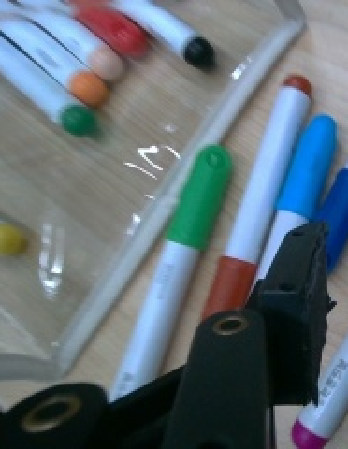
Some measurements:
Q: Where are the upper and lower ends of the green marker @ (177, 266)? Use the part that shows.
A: (220, 147) and (128, 401)
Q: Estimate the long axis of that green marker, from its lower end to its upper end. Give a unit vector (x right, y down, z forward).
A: [0.32, -0.94, 0.07]
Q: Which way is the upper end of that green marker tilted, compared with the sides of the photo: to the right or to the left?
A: right
